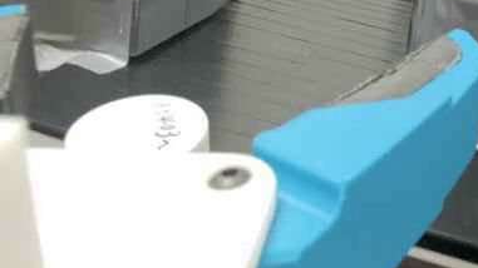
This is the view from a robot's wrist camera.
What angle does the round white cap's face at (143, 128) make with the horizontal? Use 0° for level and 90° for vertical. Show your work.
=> Normal (right, down, forward): (0.02, -0.65, -0.76)
Up: (-0.42, 0.44, -0.80)
Result: 72 degrees
